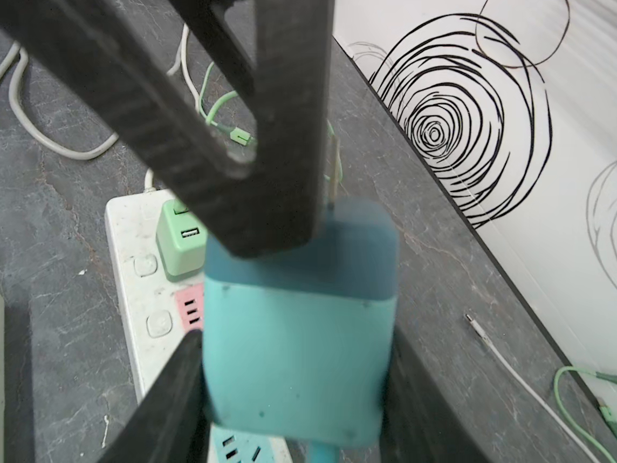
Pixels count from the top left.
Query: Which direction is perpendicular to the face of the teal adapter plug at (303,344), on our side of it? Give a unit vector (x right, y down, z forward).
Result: x=0.01, y=0.32, z=-0.95
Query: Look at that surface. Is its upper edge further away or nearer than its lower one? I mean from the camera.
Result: nearer
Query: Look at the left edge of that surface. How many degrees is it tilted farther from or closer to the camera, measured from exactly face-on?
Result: 1 degree farther from the camera
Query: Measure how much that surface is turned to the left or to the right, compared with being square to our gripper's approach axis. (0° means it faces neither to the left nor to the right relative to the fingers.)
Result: 3 degrees to the left
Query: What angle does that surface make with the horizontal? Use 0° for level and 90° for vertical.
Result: 55 degrees
